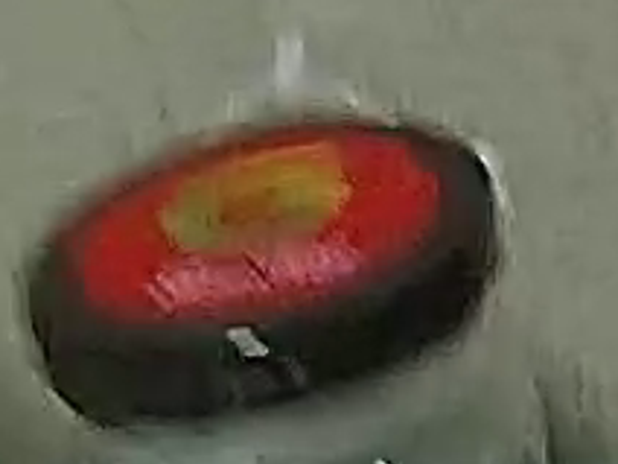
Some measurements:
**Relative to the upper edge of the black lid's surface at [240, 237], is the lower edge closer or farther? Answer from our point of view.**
closer

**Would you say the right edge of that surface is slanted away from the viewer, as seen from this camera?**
no

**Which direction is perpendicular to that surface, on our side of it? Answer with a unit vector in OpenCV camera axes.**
[-0.19, -0.85, -0.49]

